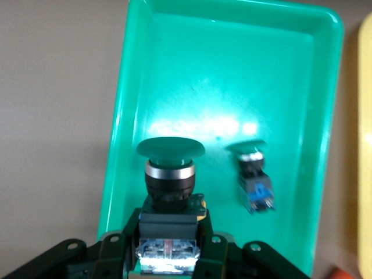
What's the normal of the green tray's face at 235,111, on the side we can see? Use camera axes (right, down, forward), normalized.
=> (0.00, 0.00, -1.00)
